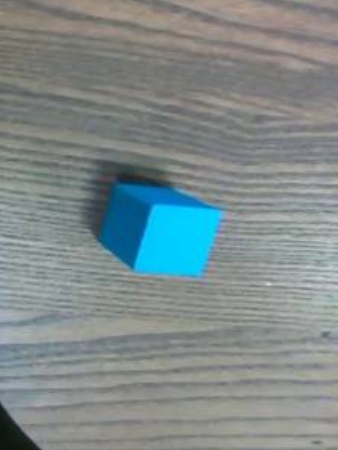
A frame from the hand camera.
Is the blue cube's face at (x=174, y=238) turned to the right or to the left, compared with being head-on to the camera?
Right.
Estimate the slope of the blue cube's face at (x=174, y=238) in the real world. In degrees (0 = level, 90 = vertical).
1°.
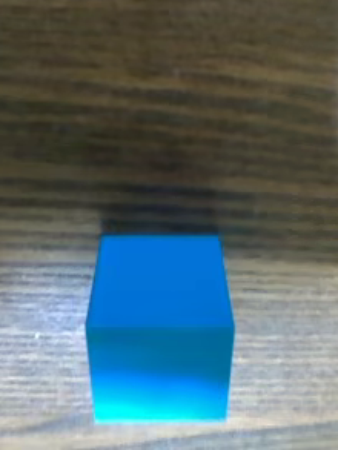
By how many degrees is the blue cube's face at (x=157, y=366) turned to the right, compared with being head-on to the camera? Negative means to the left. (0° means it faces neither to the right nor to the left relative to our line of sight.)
-1
